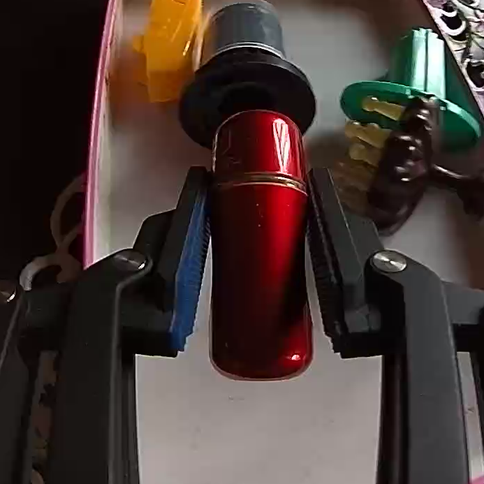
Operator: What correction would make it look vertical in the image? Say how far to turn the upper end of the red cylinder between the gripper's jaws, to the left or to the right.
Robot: Turn it 2 degrees right.
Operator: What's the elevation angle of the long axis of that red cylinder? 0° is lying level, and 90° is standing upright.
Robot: 3 degrees.
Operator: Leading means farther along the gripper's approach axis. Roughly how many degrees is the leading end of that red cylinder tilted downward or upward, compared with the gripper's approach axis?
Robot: 37 degrees up.
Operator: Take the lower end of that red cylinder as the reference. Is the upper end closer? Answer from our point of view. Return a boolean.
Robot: False
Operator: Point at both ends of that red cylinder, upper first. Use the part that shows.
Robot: 253,110 and 265,379
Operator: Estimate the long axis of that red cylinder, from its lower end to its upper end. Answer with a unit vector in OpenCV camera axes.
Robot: [-0.02, -0.97, 0.24]
